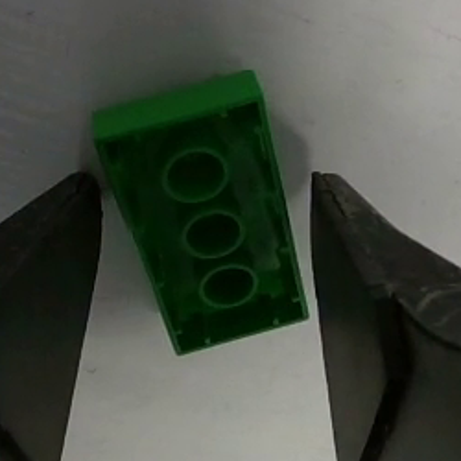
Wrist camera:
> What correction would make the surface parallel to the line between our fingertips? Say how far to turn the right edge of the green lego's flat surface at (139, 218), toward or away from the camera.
Turn it toward the camera by 11 degrees.
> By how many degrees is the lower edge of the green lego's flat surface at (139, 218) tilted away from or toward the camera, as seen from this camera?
Away from the camera by 40 degrees.
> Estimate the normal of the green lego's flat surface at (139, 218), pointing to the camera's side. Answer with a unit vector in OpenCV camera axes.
[0.18, 0.65, -0.74]
